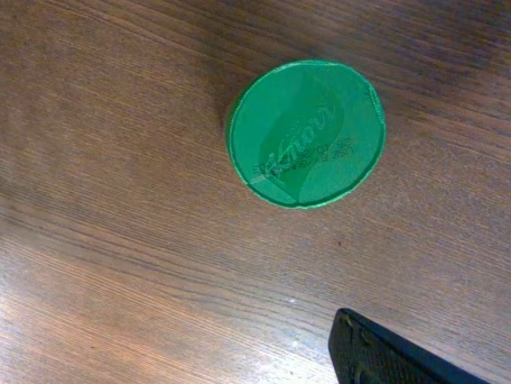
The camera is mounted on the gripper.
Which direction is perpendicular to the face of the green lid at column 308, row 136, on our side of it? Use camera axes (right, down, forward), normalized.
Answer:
[0.10, 0.25, -0.96]
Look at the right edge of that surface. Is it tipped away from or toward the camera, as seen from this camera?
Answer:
away
